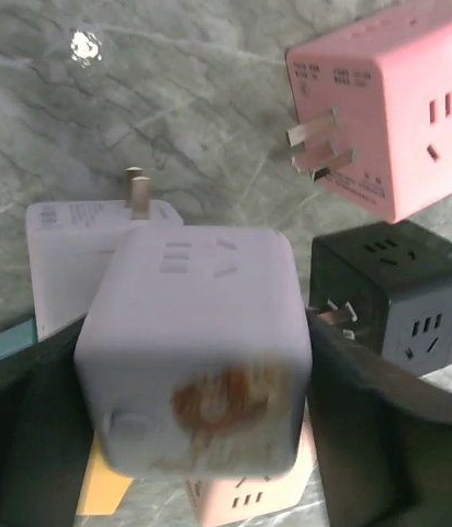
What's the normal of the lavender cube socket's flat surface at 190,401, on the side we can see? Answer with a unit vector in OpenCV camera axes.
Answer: (-0.02, 0.43, -0.90)
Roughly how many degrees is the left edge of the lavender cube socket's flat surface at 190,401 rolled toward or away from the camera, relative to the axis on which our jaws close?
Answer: away from the camera by 1 degree
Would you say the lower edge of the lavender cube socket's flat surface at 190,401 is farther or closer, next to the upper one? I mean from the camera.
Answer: farther
